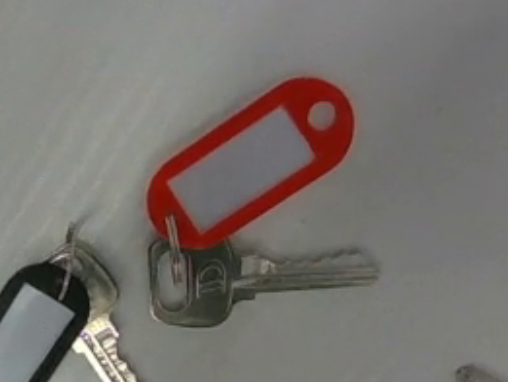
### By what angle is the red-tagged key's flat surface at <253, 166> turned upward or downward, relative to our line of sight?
5 deg down

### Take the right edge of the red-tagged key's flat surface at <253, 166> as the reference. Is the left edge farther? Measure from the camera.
no

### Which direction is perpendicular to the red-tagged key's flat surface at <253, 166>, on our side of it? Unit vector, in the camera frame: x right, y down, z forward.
[0.15, 0.11, -0.98]

